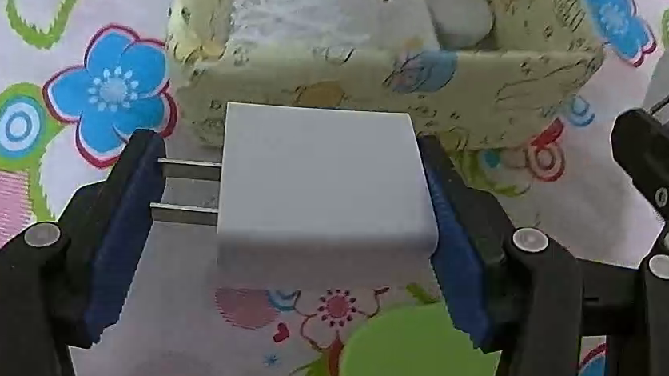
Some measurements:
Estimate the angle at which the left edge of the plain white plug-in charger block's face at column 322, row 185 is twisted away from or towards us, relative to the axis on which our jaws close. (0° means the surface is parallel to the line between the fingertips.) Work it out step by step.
Normal (right, down, forward): (0.11, -0.46, -0.88)
Line between the fingertips: (0.99, -0.02, 0.12)
Result: Towards by 1 deg
